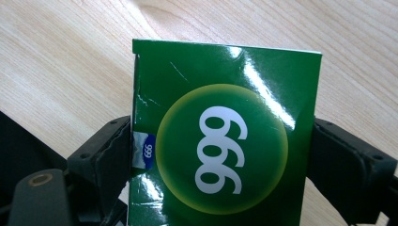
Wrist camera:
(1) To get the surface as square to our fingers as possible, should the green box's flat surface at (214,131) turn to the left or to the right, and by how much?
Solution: turn it right by 1°
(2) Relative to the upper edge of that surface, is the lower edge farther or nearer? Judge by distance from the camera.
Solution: farther
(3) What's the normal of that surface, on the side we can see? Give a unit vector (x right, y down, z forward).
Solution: (-0.01, 0.11, -0.99)
